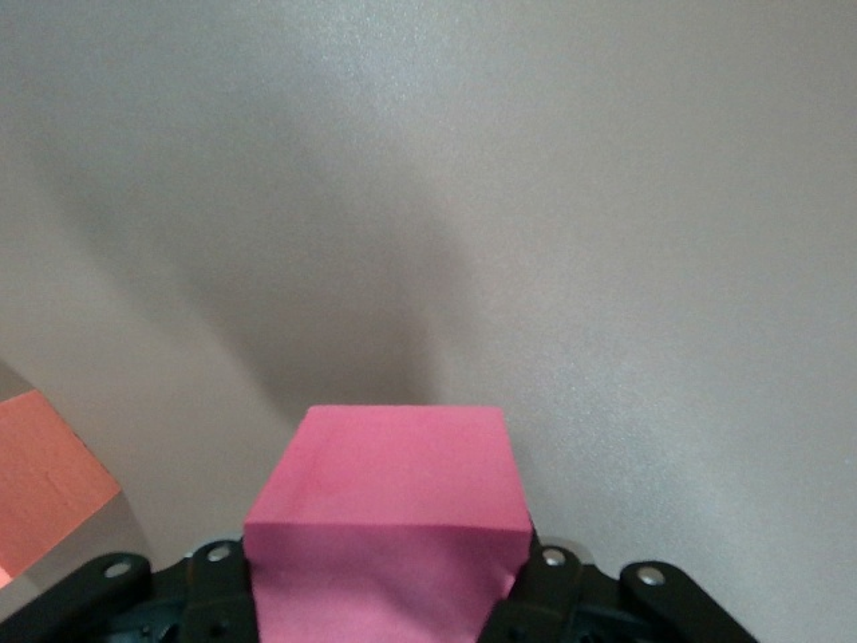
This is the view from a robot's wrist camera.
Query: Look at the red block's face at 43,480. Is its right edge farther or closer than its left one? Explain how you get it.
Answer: Normal (right, down, forward): [0.83, -0.54, -0.14]
Result: farther
